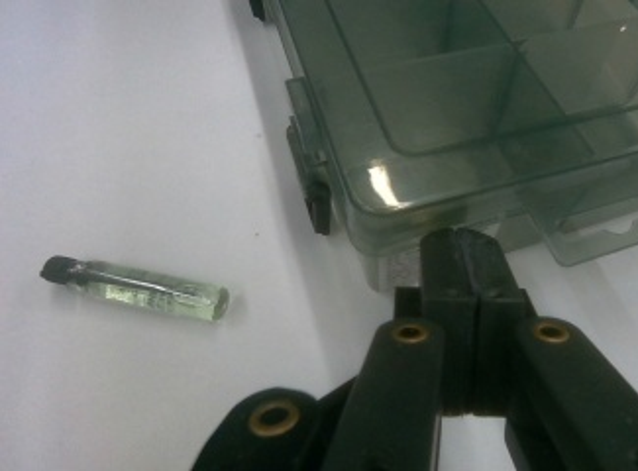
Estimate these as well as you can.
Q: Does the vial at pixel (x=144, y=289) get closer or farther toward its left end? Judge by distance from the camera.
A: farther
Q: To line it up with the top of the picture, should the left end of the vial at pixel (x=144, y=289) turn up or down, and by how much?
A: turn it 13° down
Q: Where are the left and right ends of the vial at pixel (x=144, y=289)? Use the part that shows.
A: (x=44, y=265) and (x=227, y=309)
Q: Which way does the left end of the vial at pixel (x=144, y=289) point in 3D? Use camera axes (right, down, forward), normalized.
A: [-0.95, -0.23, 0.21]
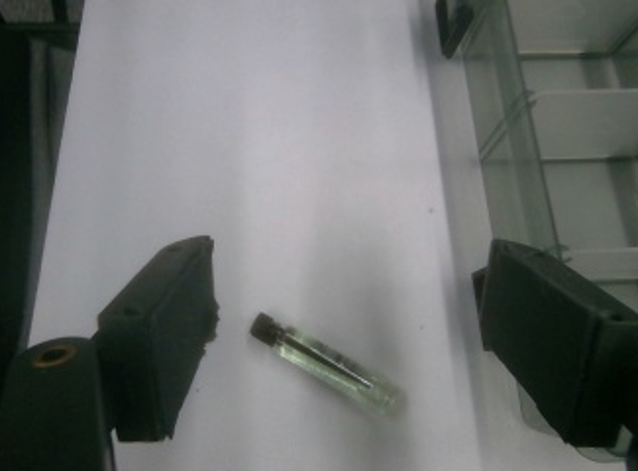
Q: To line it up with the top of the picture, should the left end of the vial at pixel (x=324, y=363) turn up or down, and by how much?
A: turn it 31° down
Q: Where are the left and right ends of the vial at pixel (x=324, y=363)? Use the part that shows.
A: (x=254, y=321) and (x=398, y=406)
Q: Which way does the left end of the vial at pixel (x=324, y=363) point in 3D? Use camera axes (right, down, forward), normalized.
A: [-0.87, -0.49, 0.09]
